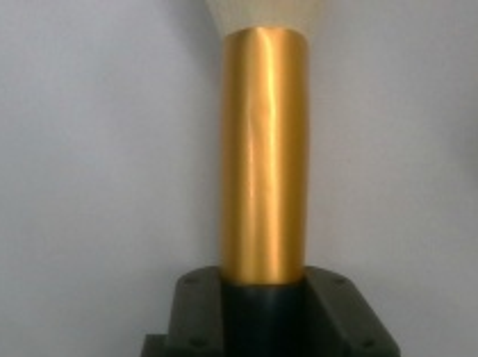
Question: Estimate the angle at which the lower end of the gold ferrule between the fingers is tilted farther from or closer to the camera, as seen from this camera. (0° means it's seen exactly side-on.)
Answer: 8° closer

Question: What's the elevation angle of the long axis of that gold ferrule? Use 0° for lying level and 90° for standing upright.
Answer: 3°

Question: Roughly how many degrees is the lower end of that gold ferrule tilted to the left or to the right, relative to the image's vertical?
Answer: 0°

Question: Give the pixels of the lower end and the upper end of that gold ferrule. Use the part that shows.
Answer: (x=265, y=283) and (x=263, y=27)

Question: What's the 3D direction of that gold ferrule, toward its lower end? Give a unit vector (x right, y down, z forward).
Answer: [0.02, 1.00, -0.09]

